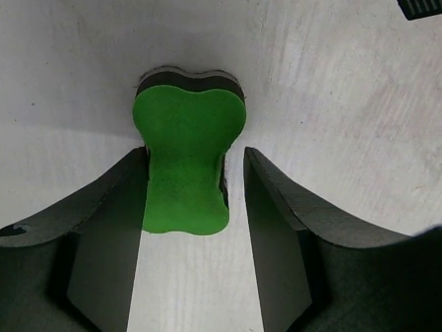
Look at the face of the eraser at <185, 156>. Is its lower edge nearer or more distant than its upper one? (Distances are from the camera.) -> More distant.
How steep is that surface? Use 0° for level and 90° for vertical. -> 5°.
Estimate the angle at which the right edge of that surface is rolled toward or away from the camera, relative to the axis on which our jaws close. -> Away by 1°.
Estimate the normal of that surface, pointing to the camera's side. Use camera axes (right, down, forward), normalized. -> x=0.05, y=0.58, z=-0.81
